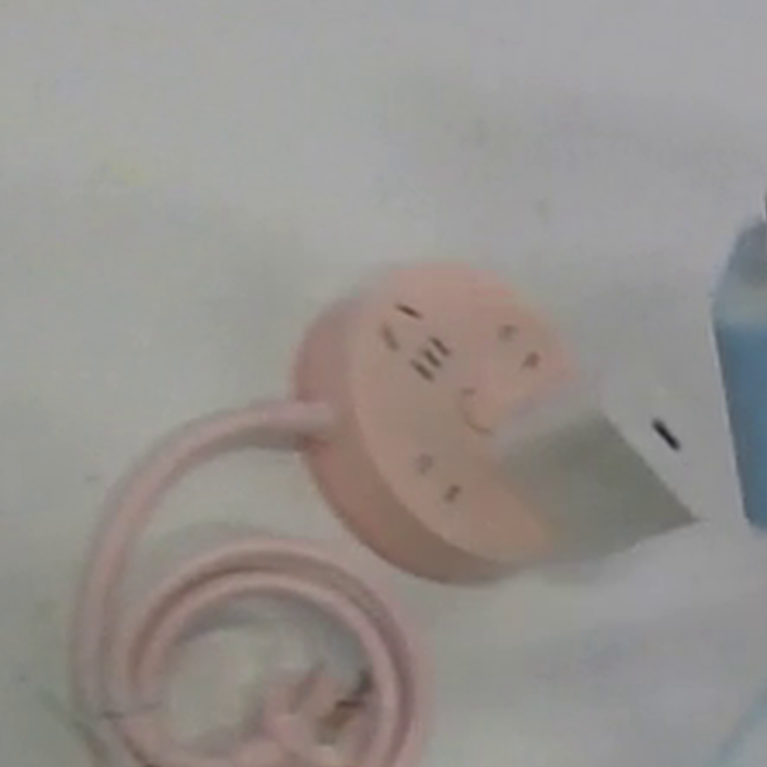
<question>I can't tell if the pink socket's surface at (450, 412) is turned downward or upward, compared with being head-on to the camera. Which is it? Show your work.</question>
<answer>Normal (right, down, forward): [0.58, -0.32, -0.74]
Result: up</answer>
